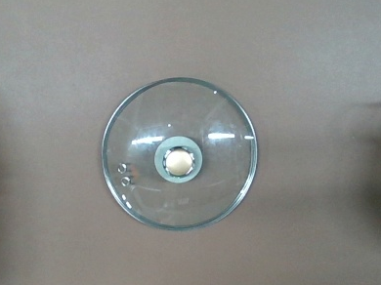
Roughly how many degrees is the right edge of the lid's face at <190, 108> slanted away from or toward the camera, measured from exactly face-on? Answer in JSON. {"direction": "away", "degrees": 4}
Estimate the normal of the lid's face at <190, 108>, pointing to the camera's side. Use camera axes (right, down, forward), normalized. x=0.07, y=0.09, z=-0.99
